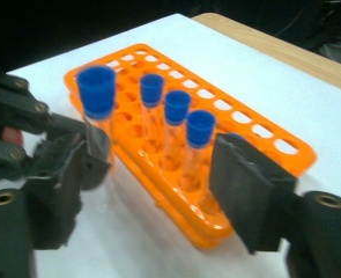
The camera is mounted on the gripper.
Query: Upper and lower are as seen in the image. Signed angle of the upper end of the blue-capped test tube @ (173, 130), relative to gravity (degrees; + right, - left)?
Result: -2
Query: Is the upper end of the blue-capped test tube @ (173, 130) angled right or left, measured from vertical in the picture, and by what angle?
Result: Right by 5°
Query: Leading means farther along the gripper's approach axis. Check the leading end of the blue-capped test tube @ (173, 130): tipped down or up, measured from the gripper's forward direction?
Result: Down
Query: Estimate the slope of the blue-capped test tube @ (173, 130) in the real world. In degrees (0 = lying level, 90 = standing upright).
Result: 85°
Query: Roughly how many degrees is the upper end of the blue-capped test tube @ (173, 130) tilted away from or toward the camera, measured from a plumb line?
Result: Toward the camera by 4°
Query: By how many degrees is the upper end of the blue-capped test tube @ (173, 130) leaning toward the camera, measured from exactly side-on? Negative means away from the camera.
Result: 52
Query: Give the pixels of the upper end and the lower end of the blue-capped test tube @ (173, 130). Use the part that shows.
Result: (177, 90) and (170, 170)
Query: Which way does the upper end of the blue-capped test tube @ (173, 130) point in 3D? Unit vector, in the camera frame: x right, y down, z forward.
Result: [0.04, -0.61, -0.79]
